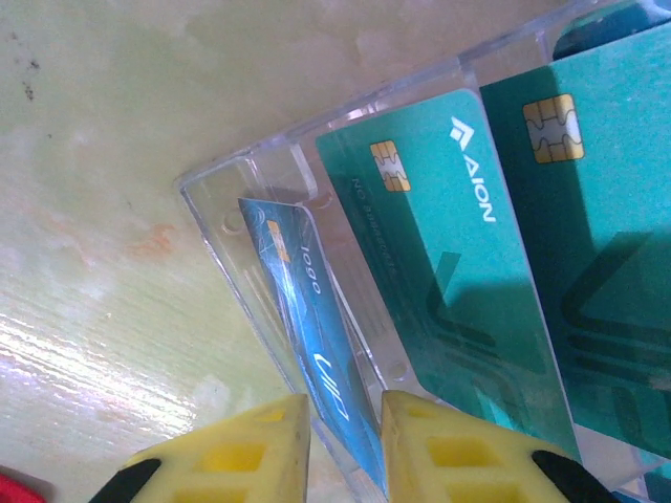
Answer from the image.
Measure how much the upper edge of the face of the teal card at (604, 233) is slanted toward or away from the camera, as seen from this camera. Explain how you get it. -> Normal (right, down, forward): x=-0.76, y=0.49, z=-0.43
Result: 30 degrees toward
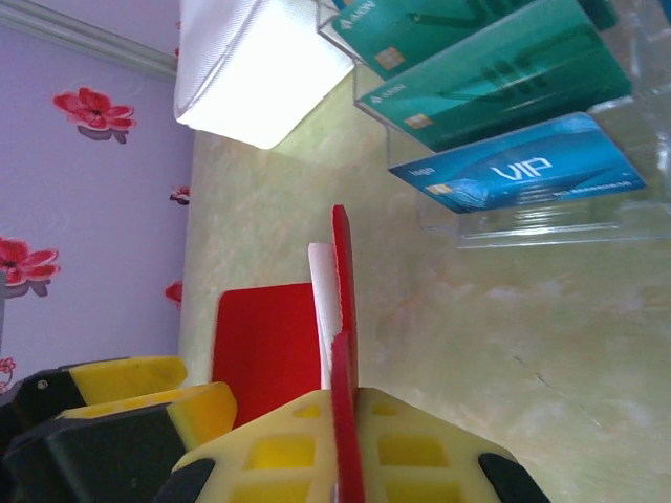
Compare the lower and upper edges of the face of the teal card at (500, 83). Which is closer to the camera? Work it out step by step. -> Normal (right, down, forward): x=-0.25, y=0.94, z=-0.22
Result: upper
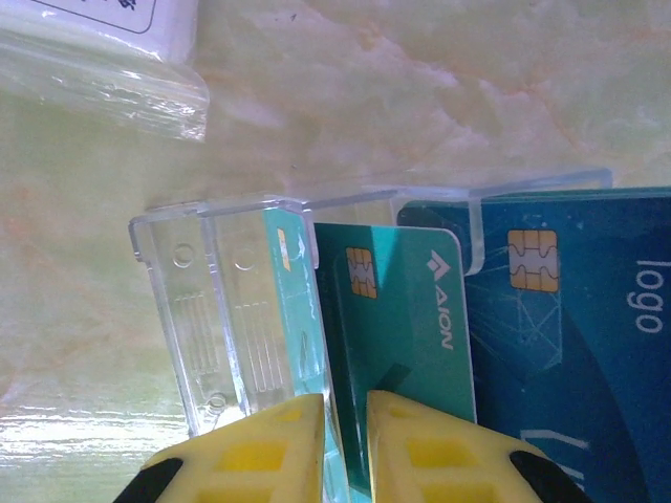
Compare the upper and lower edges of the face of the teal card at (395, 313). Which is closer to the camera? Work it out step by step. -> Normal (right, down, forward): x=-0.71, y=0.24, z=-0.66
Result: upper
